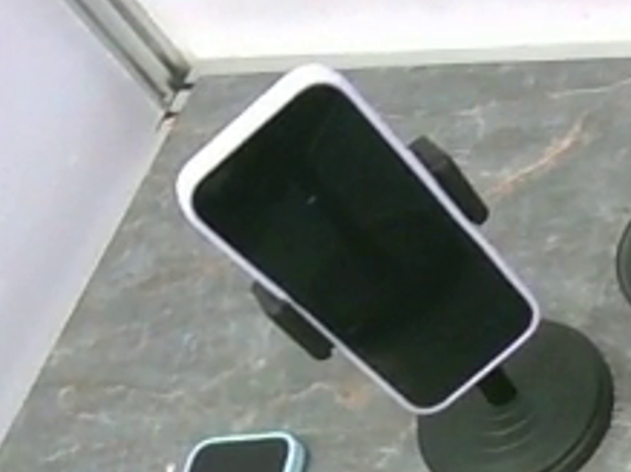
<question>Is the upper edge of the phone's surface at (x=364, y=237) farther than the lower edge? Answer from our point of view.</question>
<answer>no</answer>
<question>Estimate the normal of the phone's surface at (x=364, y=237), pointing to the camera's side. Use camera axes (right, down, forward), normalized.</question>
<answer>x=0.27, y=0.43, z=-0.86</answer>
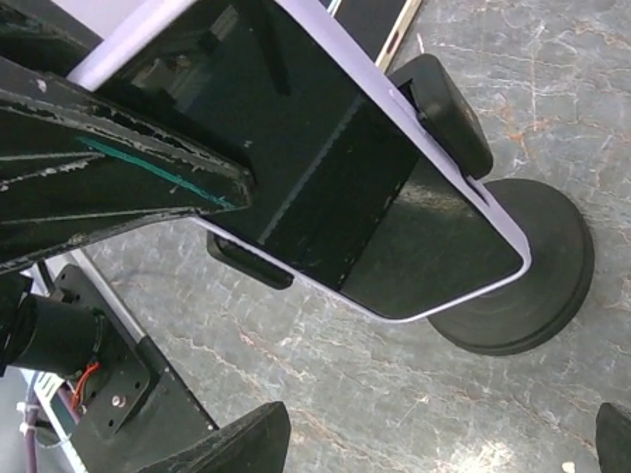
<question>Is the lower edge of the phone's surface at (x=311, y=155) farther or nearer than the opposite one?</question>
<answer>farther</answer>
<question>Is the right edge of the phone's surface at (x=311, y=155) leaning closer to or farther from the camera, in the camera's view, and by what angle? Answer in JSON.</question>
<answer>{"direction": "farther", "degrees": 2}</answer>
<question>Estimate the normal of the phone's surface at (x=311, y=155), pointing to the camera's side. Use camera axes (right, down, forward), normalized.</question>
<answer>x=0.04, y=0.78, z=-0.62</answer>
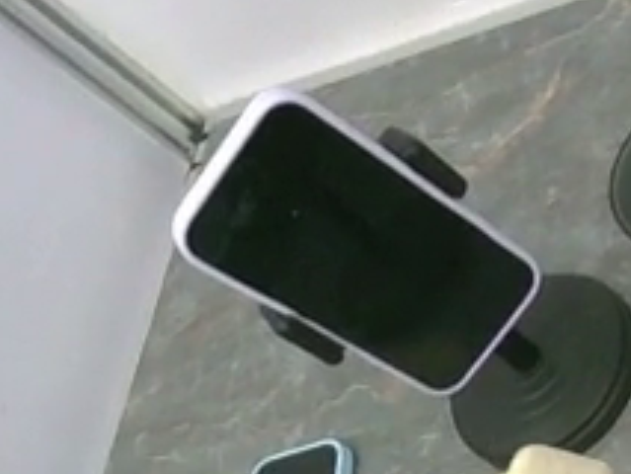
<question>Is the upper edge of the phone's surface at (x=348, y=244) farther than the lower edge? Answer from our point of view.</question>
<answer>no</answer>
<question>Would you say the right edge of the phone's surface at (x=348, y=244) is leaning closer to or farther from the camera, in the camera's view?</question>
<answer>farther</answer>
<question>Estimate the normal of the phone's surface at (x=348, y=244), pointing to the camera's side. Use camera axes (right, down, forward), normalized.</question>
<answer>x=0.31, y=0.37, z=-0.87</answer>
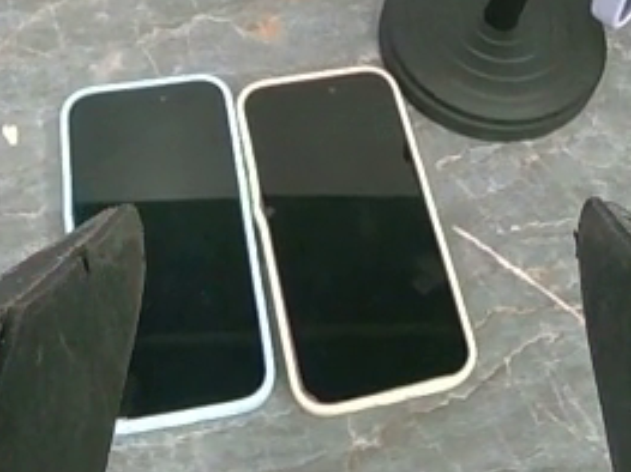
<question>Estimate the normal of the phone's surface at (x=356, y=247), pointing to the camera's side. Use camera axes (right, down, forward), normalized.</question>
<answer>x=0.07, y=-0.38, z=-0.92</answer>
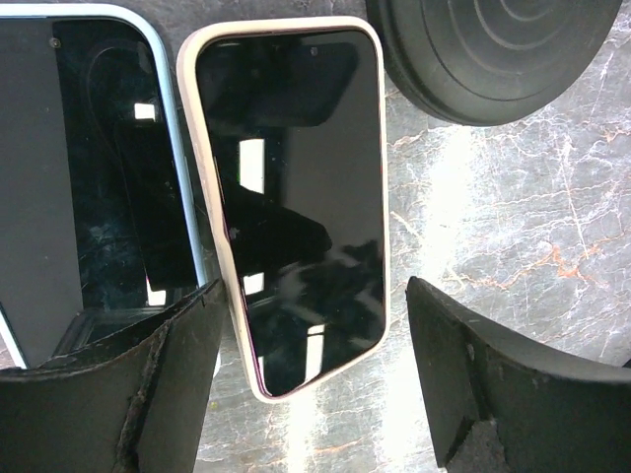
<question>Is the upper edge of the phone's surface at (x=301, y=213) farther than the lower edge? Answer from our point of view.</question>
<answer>no</answer>
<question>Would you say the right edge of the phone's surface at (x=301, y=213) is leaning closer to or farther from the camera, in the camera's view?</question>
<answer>farther</answer>
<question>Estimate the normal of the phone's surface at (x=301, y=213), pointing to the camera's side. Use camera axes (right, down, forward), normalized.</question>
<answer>x=0.43, y=0.29, z=-0.85</answer>
